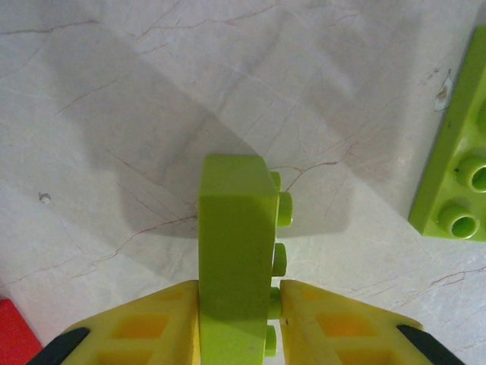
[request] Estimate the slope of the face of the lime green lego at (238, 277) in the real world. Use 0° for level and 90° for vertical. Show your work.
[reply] Normal (right, down, forward): [0.05, 0.35, -0.94]
Up: [-0.01, 0.36, -0.93]
Result: 4°
